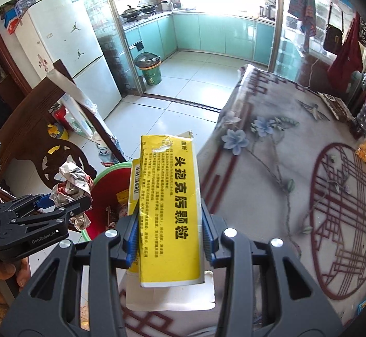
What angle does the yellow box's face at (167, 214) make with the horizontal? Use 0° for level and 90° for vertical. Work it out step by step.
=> Normal (right, down, forward): x=0.15, y=-0.42, z=-0.90
Up: x=-0.08, y=-0.46, z=-0.88
Result: 13 degrees
